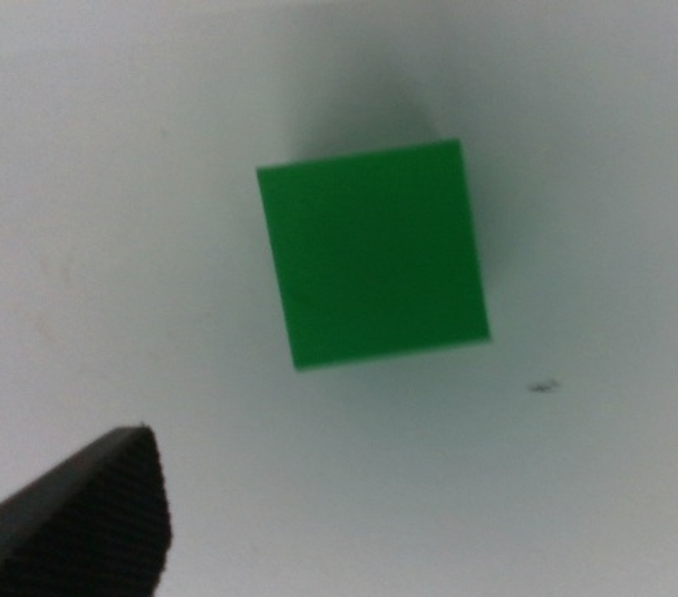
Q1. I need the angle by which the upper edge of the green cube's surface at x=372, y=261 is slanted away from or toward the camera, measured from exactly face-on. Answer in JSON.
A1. {"direction": "toward", "degrees": 3}

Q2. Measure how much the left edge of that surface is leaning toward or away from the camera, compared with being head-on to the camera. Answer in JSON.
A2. {"direction": "away", "degrees": 1}

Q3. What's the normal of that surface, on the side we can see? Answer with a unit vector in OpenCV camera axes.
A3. x=-0.05, y=0.10, z=-0.99

